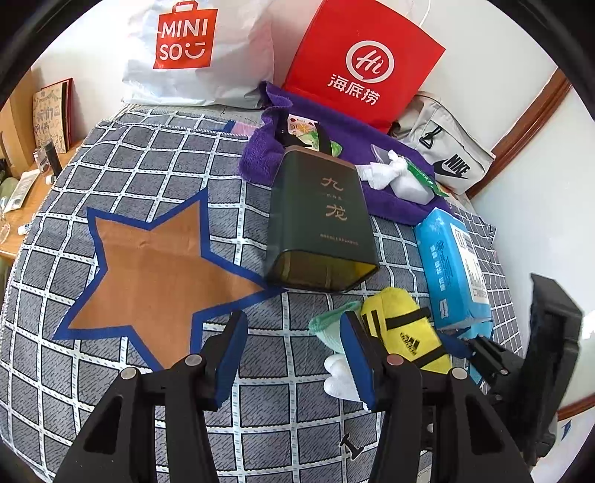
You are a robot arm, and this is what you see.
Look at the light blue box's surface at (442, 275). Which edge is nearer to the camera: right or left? Right
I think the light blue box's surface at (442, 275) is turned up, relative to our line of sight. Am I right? Yes
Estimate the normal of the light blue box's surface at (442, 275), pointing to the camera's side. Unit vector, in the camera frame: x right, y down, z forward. [-0.95, -0.17, -0.25]
